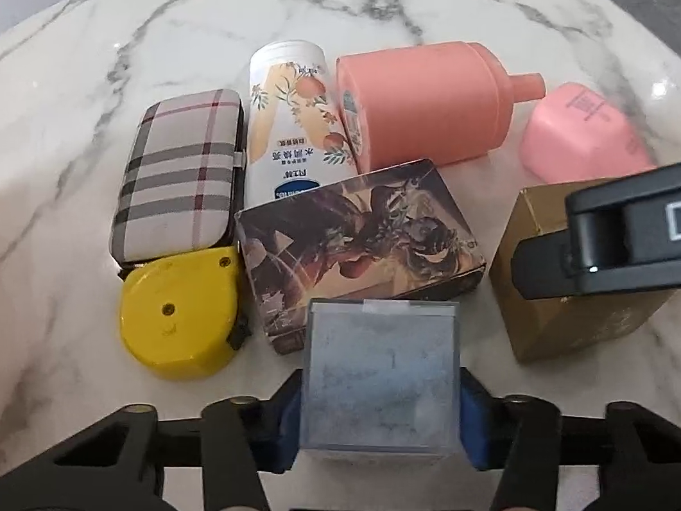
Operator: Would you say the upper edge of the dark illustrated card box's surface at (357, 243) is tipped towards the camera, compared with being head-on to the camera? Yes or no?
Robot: no
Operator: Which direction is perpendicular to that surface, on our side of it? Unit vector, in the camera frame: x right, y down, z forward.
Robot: x=-0.05, y=-0.49, z=-0.87
